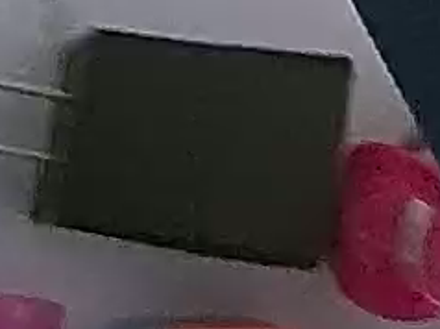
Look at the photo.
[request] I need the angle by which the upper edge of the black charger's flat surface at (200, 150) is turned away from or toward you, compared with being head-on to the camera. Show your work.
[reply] Normal (right, down, forward): x=0.29, y=-0.04, z=-0.96
Result: Away from me by 3°.
